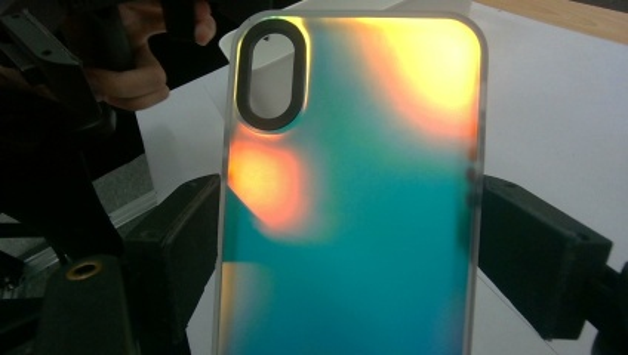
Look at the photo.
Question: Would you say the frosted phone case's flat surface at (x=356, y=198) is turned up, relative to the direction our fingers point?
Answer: Yes

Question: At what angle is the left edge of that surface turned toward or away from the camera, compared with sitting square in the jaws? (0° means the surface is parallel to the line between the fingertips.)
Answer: 4° away from the camera

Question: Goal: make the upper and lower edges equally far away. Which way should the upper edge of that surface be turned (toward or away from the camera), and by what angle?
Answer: Turn it 3° away from the camera

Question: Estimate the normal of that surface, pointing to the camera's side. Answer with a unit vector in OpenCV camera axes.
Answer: (-0.05, -0.01, -1.00)

